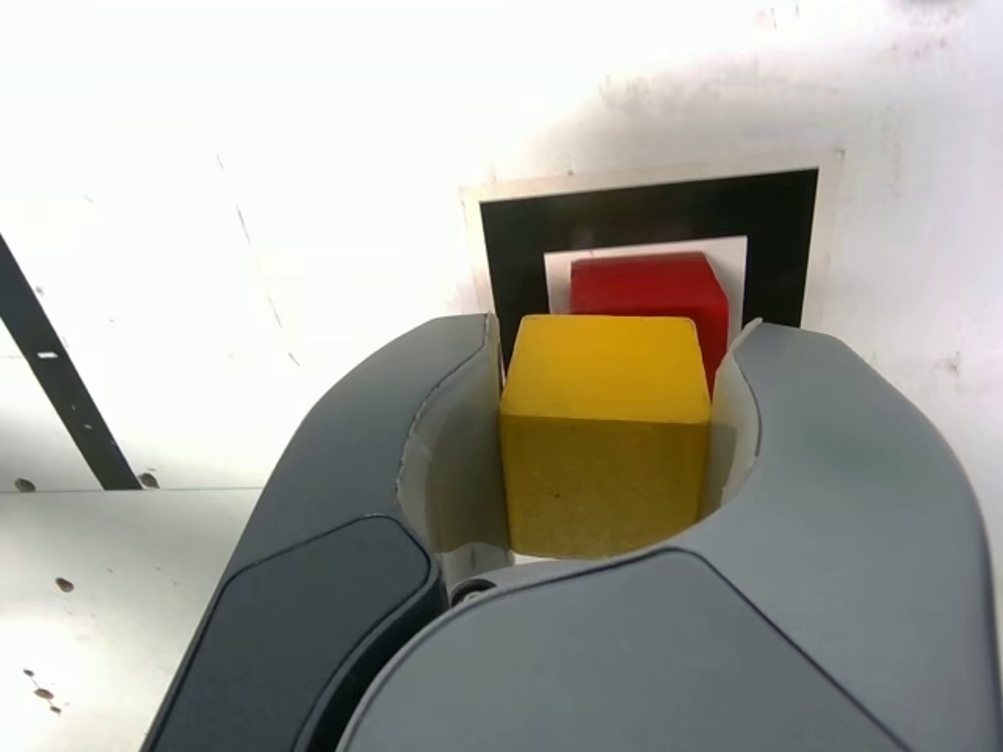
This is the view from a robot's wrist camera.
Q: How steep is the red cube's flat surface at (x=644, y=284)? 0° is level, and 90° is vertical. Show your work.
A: Normal (right, down, forward): x=-0.10, y=-0.88, z=-0.47
Up: x=-0.12, y=0.50, z=-0.86
Result: 89 degrees
